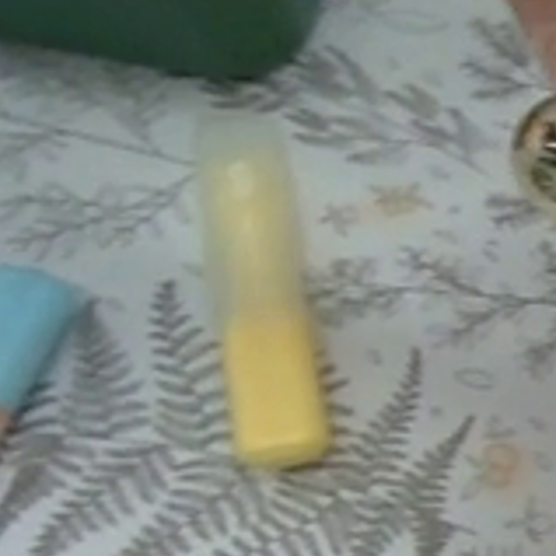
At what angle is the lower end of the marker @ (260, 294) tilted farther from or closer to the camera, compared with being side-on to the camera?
32 degrees closer
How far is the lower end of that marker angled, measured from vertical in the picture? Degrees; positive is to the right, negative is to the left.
7
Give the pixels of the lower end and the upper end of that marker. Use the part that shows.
(283, 466) and (238, 116)
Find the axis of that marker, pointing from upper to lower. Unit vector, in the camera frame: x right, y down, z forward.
x=0.08, y=0.84, z=-0.54
